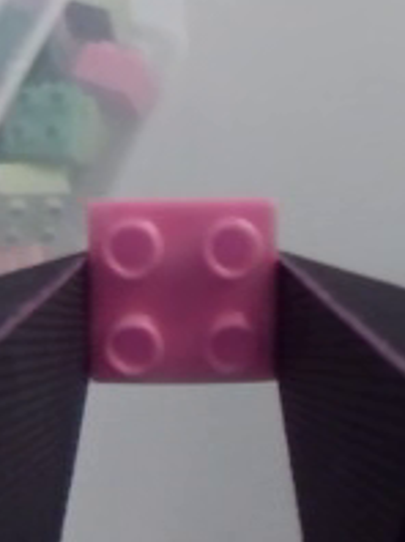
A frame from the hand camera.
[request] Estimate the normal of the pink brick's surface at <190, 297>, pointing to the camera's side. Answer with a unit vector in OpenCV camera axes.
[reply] x=0.03, y=0.16, z=-0.99
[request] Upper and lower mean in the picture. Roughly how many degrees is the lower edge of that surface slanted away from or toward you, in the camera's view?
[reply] Away by 11°
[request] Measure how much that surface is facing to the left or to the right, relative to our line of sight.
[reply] Right by 1°
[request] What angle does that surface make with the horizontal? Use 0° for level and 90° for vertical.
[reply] 21°
